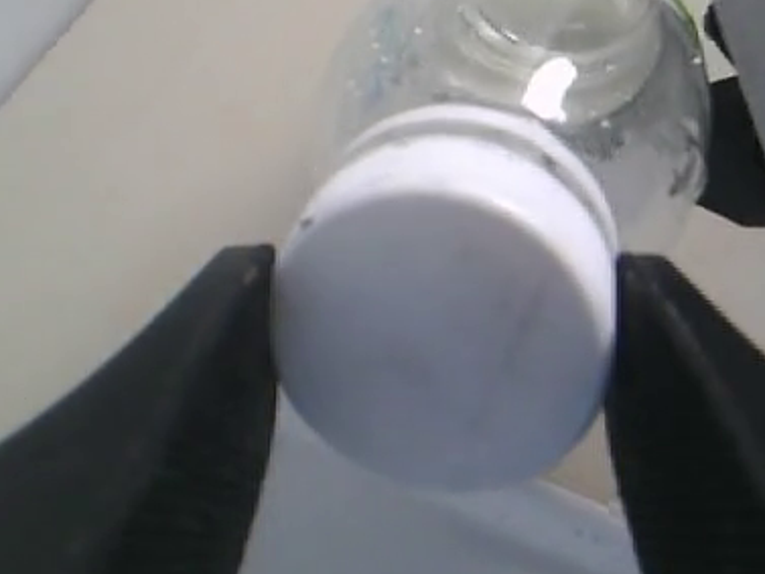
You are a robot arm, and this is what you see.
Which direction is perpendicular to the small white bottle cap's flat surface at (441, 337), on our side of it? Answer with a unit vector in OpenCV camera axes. (-0.17, 0.45, -0.88)
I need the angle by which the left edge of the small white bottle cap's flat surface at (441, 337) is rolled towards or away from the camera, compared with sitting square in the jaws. away by 7°
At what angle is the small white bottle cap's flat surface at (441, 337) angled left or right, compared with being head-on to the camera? left by 8°
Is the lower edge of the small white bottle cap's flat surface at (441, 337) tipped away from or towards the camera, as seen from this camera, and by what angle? away by 30°
